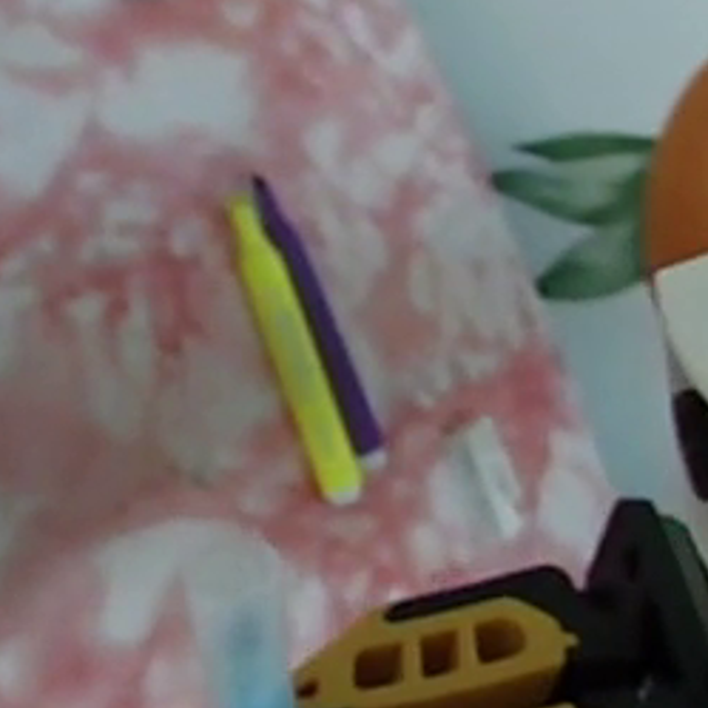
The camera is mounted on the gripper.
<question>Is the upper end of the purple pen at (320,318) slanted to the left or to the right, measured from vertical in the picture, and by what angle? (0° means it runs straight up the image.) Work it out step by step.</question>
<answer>Ends: upper (259,175); lower (377,463)
Result: 22 degrees to the left</answer>
